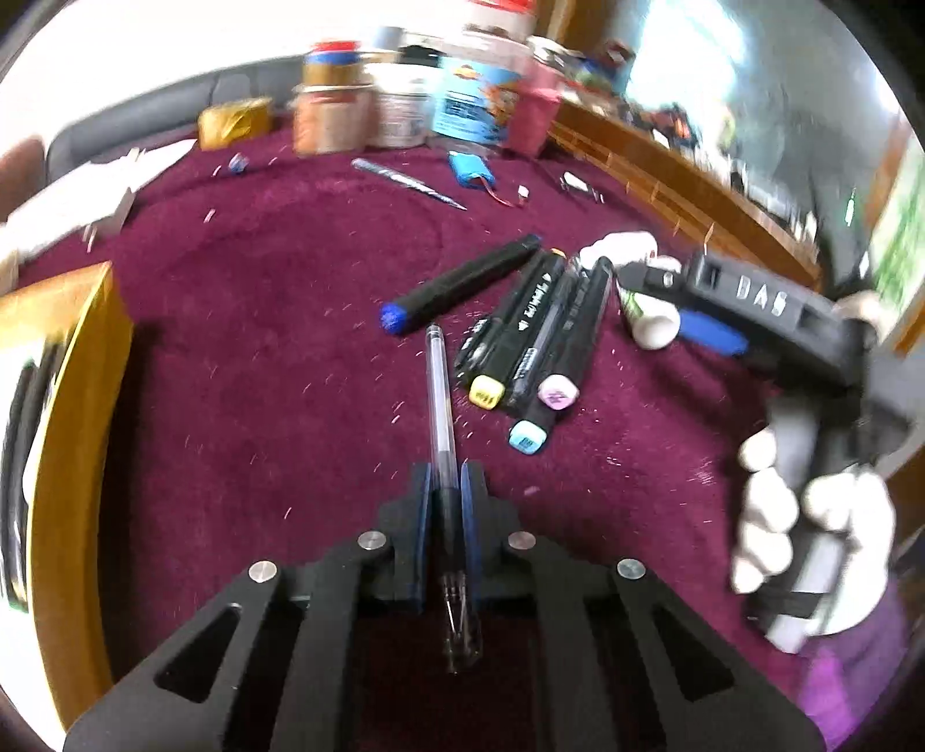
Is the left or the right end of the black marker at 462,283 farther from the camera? right
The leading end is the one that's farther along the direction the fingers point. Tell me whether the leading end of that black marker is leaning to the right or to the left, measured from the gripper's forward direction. right
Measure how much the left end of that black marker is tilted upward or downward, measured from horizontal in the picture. 30 degrees down
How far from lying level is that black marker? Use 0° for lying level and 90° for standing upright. 1 degree
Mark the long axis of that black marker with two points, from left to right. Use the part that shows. 384,329 and 540,240
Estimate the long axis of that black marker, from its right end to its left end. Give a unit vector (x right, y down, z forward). (-0.63, 0.53, -0.57)
